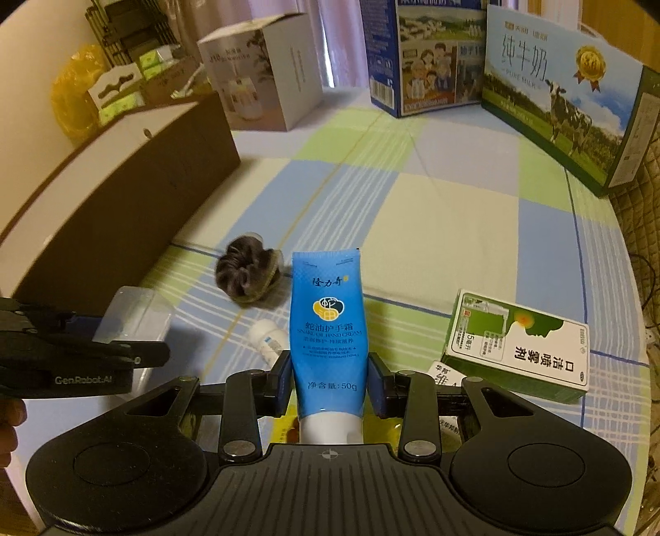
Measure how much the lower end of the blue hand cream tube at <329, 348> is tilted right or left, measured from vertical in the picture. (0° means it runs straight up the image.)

right by 2 degrees

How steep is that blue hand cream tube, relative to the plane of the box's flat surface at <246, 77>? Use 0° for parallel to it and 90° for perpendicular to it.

63 degrees

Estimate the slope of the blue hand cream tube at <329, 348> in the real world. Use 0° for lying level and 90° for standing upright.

4 degrees

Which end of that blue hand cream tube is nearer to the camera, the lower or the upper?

lower

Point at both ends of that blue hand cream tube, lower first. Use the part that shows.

<332, 445> and <326, 250>

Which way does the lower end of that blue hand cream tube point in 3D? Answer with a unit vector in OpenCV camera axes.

(0.03, 0.74, -0.67)

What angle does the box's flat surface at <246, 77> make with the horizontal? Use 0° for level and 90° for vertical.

90 degrees

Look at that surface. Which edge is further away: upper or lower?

lower

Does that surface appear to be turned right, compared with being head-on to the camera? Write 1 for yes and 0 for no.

0

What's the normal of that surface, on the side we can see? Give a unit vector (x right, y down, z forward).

(-0.41, 0.75, -0.51)

